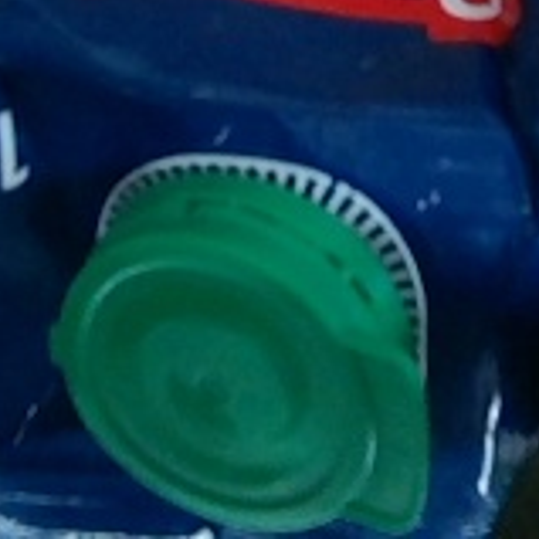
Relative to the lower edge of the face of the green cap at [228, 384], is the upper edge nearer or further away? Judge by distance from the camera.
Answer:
nearer
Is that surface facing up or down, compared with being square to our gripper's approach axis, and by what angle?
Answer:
down by 13°
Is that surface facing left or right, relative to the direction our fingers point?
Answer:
left
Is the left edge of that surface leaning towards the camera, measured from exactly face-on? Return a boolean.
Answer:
false
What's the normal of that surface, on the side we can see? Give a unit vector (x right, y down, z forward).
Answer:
[-0.21, 0.66, -0.73]
